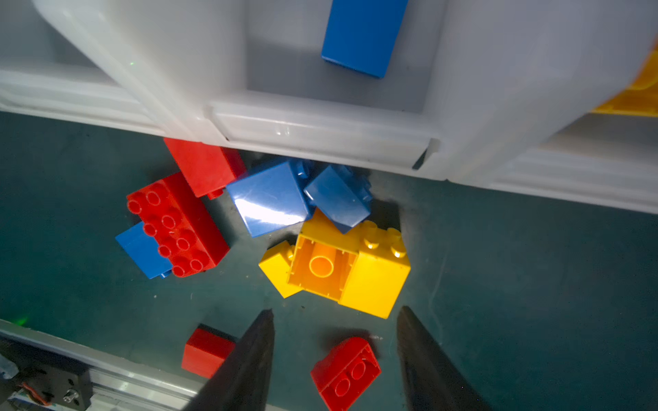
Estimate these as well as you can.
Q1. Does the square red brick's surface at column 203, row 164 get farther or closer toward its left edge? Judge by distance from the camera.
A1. farther

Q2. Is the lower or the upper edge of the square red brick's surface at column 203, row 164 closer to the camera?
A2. the upper edge

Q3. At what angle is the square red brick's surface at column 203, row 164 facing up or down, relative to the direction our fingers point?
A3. 6 degrees up

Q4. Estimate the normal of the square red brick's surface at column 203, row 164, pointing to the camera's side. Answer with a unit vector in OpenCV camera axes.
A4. x=-0.09, y=0.39, z=-0.91

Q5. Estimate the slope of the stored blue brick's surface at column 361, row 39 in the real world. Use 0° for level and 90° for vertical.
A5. 4 degrees

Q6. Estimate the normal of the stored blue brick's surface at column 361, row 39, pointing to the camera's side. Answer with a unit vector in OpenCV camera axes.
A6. x=-0.10, y=0.46, z=-0.88

